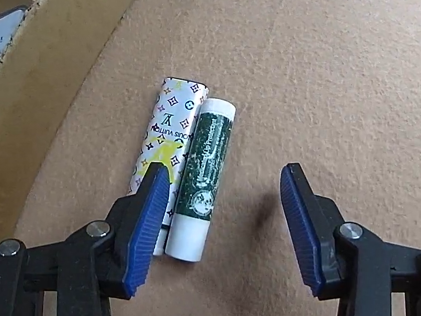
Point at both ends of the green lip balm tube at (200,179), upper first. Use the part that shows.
(217,98) and (183,260)
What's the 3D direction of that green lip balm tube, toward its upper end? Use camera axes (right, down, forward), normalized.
(0.20, -0.96, 0.18)
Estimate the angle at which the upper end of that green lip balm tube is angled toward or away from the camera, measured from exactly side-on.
6° away.
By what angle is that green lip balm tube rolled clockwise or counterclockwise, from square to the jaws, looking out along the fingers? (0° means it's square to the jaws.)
14° clockwise.
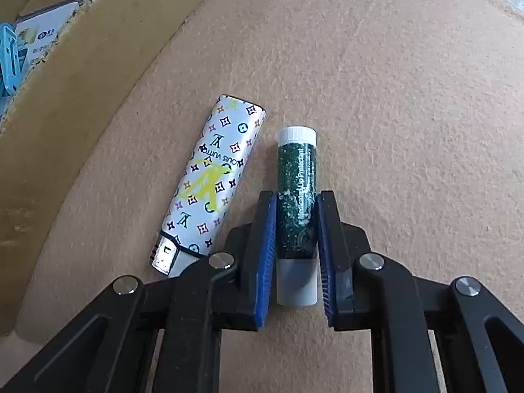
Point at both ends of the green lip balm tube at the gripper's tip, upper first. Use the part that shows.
(297,126) and (295,306)
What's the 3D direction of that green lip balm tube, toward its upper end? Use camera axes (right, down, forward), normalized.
(0.03, -1.00, 0.09)
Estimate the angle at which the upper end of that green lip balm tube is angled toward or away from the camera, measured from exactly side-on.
2° away.
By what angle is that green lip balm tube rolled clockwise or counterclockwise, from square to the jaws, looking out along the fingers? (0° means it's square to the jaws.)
0°.
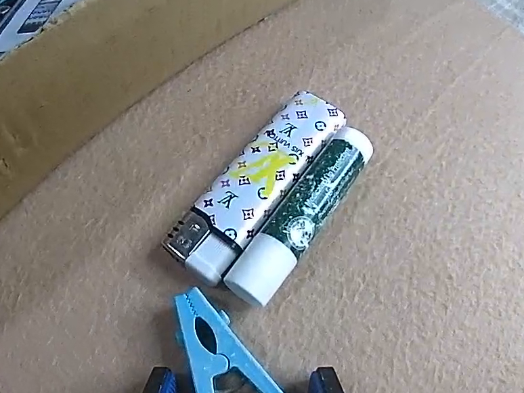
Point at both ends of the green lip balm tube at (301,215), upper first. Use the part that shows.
(359,131) and (242,299)
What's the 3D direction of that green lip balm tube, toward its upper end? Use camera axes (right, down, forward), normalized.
(0.55, -0.74, 0.39)
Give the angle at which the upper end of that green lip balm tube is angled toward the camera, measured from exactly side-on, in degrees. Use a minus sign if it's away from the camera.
-25
